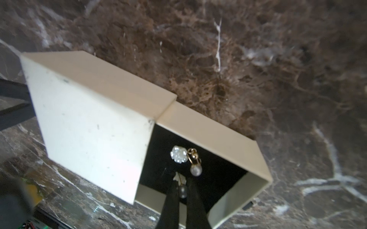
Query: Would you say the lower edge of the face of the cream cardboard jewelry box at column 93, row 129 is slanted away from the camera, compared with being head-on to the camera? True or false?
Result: true
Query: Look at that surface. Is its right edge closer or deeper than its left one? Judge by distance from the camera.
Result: closer
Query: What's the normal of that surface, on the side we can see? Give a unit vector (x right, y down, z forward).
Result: [-0.25, 0.42, -0.87]
